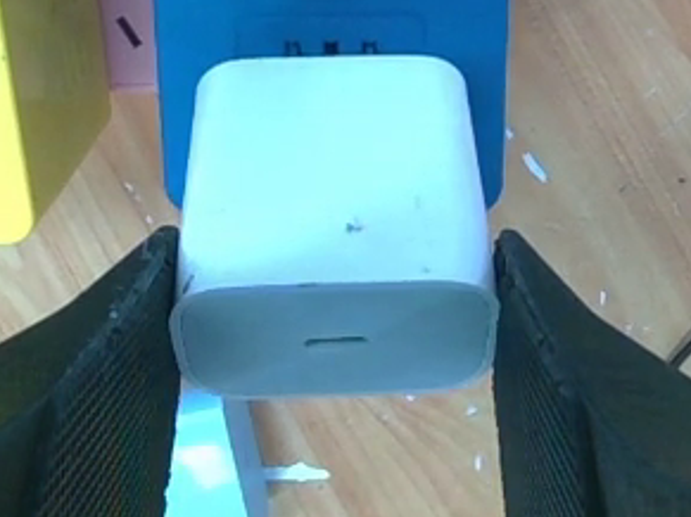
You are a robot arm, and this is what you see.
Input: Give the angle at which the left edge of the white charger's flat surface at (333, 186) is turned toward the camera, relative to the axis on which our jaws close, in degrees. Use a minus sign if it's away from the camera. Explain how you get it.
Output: Normal (right, down, forward): (-0.04, -0.61, -0.79)
Line between the fingertips: (1.00, 0.00, -0.04)
Result: 0
